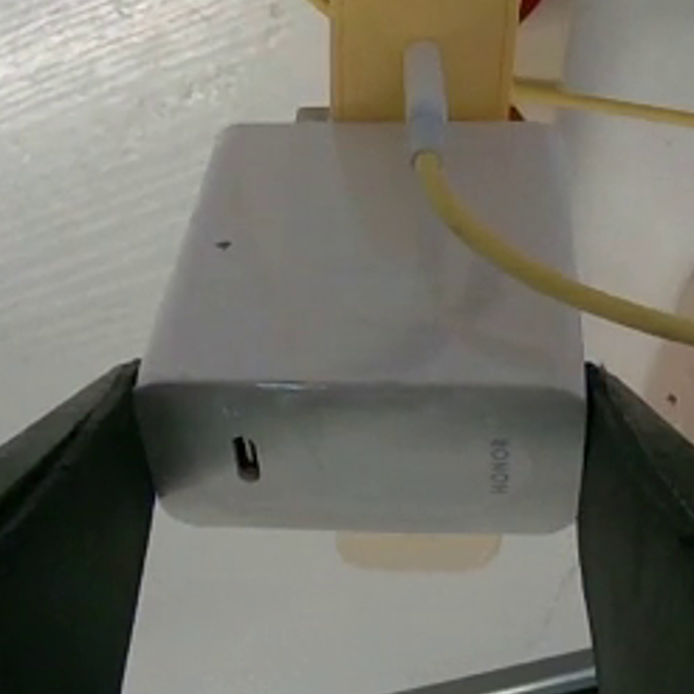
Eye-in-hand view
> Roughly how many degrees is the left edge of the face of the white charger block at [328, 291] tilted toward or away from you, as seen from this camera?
Away from me by 7°.
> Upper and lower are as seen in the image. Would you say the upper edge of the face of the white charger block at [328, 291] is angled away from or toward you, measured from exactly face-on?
Away from me.
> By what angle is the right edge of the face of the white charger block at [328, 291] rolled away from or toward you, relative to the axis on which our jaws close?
Toward me by 1°.
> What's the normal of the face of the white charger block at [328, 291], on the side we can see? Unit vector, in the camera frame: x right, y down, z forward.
x=-0.07, y=-0.73, z=-0.68
